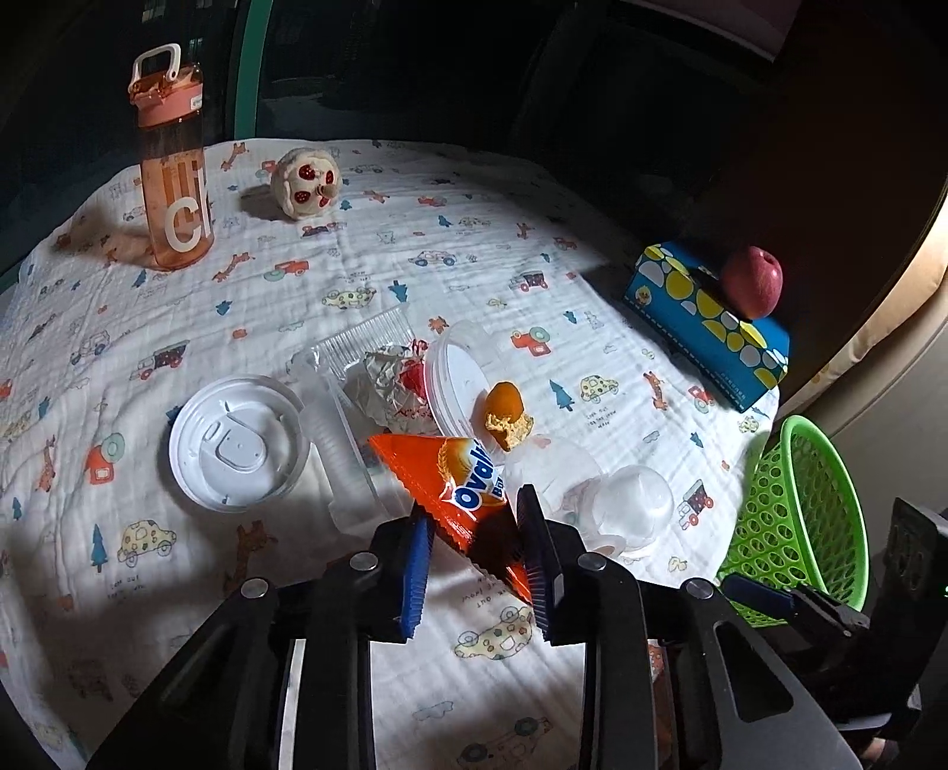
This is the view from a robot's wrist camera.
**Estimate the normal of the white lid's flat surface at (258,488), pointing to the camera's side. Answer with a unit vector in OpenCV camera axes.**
[0.30, -0.60, -0.74]

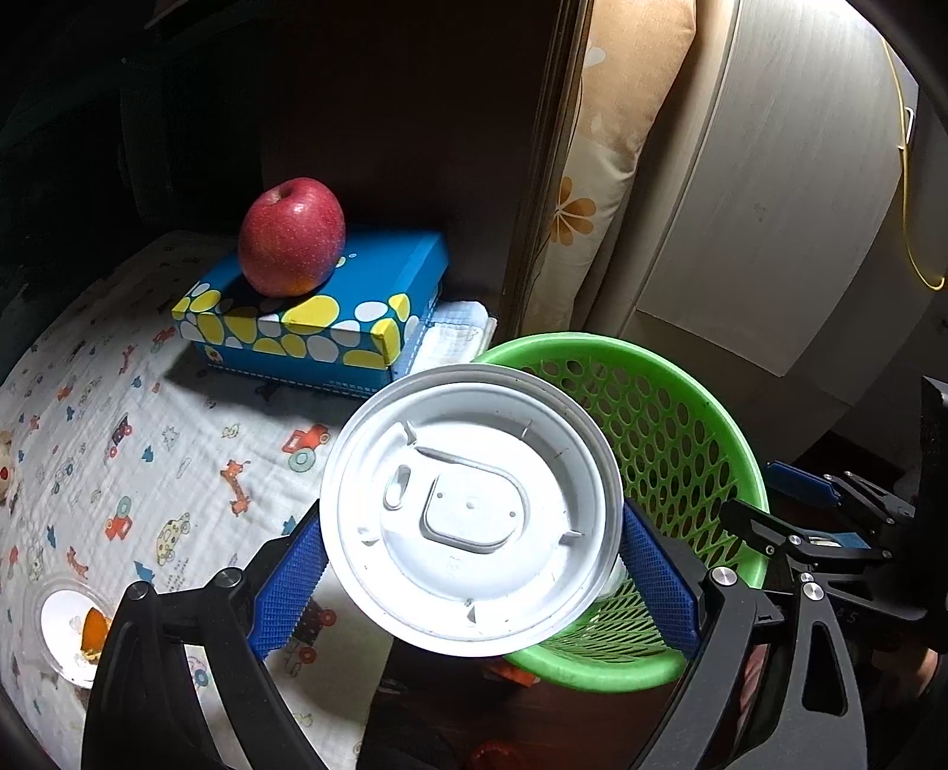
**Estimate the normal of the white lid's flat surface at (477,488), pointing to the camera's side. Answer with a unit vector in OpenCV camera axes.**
[0.06, -0.54, -0.84]

